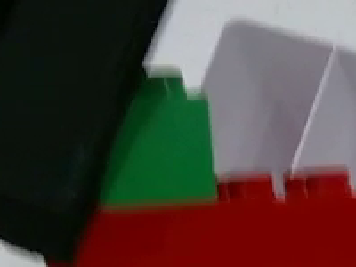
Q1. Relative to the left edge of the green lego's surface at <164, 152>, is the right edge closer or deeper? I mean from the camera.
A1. deeper

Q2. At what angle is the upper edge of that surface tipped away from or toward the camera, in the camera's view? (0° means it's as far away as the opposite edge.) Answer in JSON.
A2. {"direction": "toward", "degrees": 3}

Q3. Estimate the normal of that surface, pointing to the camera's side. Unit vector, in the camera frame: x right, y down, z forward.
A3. x=0.19, y=0.02, z=-0.98

